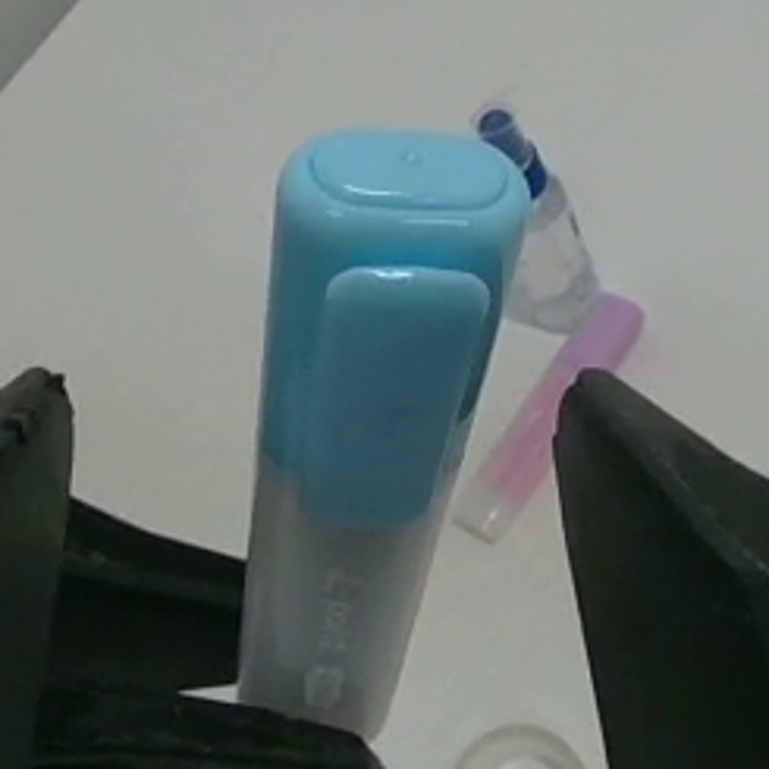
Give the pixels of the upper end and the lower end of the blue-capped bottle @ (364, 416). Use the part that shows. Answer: (415, 128) and (310, 724)
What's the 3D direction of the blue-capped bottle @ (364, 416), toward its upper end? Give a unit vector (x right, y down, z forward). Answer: [0.12, -0.63, -0.76]
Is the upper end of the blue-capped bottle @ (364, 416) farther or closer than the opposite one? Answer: Closer
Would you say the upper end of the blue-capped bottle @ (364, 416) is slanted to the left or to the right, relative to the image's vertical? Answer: Right
